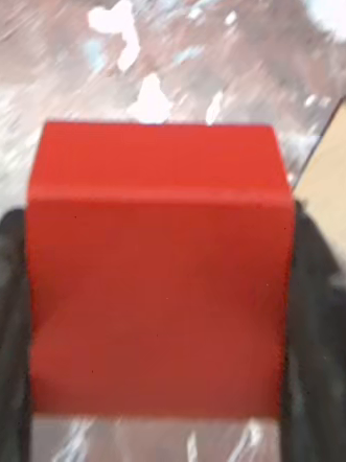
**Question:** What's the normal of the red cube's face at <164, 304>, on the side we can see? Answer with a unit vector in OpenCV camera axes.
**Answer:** x=-0.01, y=0.57, z=-0.82

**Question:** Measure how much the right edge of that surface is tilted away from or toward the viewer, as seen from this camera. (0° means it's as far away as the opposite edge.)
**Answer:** toward by 1°

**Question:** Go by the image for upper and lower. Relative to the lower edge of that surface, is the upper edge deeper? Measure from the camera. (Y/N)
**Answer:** N

